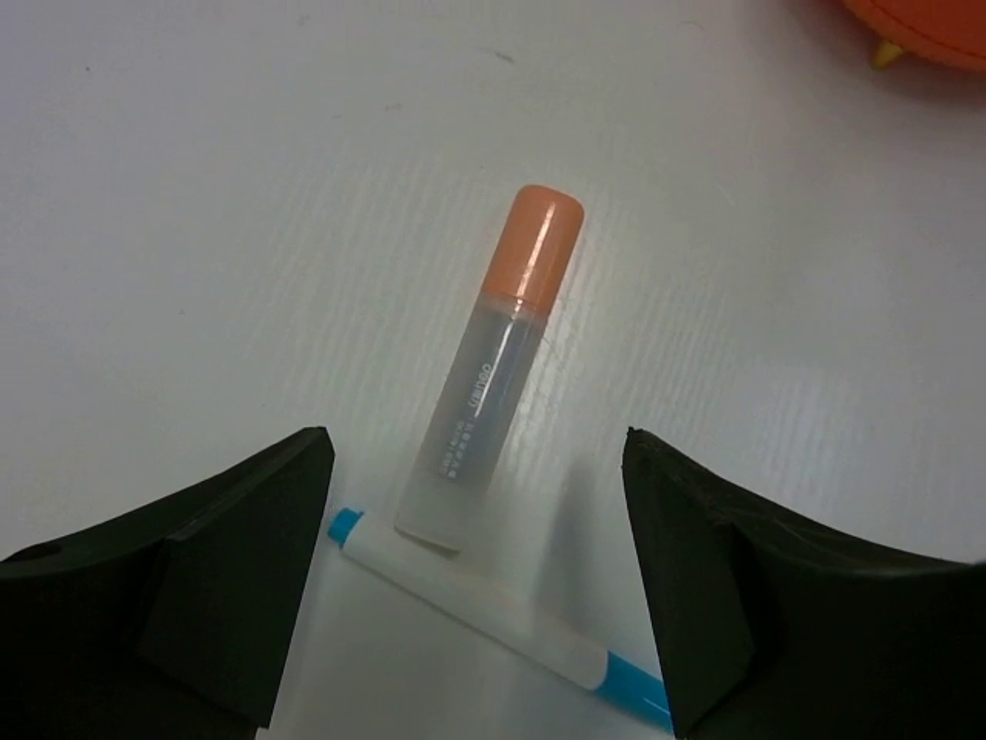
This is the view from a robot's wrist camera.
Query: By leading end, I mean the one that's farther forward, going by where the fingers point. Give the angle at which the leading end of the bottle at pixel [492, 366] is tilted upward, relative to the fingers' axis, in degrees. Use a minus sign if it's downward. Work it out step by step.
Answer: Ends: upper [559, 192]; lower [425, 541]
Axis, lower to upper (right, down, forward): (0.36, -0.93, 0.01)
Fingers: (0.00, -0.76, 0.65)
Result: 40
